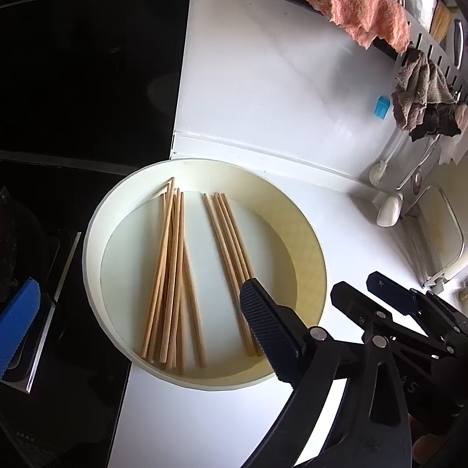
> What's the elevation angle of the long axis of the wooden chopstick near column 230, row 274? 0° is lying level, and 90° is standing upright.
1°.
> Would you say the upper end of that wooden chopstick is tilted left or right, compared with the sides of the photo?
Left.
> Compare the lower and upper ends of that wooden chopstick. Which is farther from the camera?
The upper end.
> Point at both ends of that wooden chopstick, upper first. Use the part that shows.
column 204, row 193 and column 250, row 356
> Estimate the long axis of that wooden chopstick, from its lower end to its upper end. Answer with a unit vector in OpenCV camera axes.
[-0.30, -0.84, 0.45]
